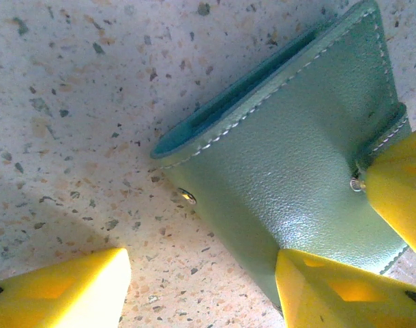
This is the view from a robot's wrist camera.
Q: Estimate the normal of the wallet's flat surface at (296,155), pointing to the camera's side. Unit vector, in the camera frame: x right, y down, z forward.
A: x=0.36, y=0.29, z=-0.88
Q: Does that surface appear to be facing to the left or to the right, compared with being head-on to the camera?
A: right
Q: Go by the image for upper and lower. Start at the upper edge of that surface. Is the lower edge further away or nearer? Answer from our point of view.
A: further away
